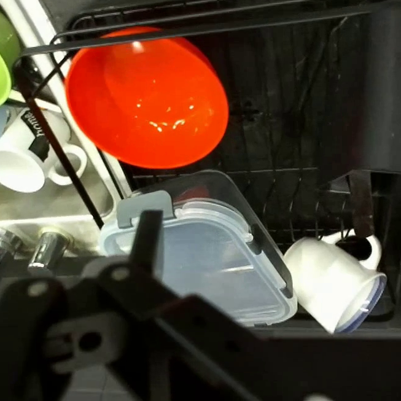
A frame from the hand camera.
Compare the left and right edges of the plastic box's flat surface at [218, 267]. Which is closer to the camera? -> The right edge.
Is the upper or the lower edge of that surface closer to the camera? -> The upper edge.
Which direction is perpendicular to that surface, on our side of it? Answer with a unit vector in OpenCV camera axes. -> [-0.16, 0.75, -0.64]
